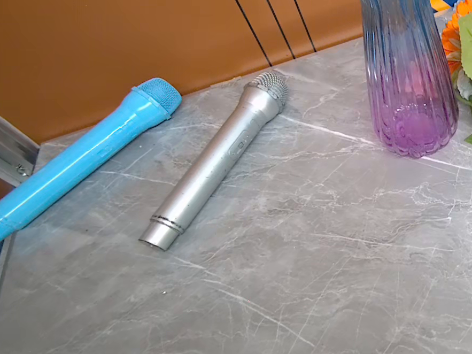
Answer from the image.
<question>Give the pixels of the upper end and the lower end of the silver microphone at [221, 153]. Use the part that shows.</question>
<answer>[280, 74] and [153, 246]</answer>
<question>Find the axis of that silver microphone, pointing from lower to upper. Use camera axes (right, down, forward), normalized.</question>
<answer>[0.50, -0.82, 0.29]</answer>
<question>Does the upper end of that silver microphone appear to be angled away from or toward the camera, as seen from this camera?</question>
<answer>Away from the camera.</answer>
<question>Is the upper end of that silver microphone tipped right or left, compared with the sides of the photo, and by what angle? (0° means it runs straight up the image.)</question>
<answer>Right by 36°.</answer>
